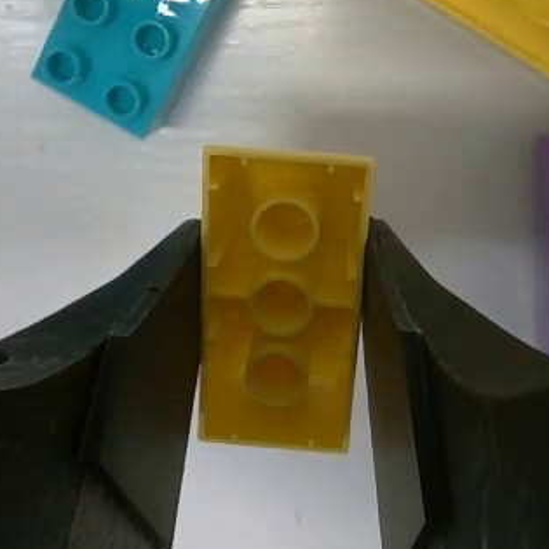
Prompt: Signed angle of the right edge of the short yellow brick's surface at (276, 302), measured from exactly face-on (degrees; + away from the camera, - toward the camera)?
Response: -2

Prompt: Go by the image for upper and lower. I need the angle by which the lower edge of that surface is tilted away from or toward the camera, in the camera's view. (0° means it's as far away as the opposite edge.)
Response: 20° away

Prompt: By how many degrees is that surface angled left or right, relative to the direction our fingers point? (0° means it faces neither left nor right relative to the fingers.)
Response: 1° right

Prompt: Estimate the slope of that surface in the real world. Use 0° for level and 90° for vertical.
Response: 7°

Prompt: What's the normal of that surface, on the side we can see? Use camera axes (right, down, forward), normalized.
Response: (-0.04, 0.30, -0.95)

